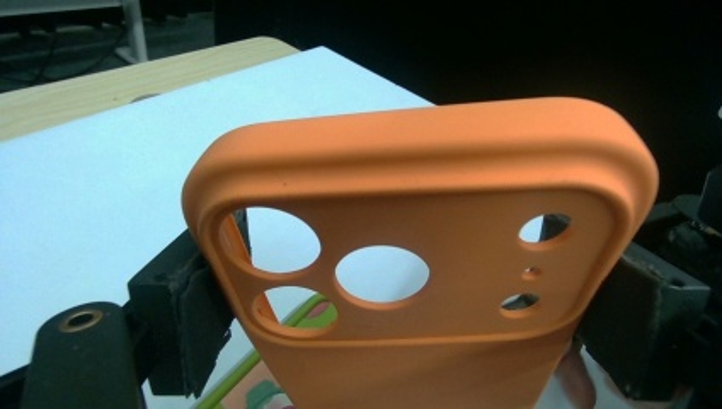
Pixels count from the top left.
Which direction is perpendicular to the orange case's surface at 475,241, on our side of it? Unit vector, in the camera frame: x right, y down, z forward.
[-0.04, 0.64, -0.76]
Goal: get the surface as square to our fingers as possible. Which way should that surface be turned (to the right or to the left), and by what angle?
Turn it 3 deg right
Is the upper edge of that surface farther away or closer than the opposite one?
Closer
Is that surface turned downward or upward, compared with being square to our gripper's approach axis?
Down
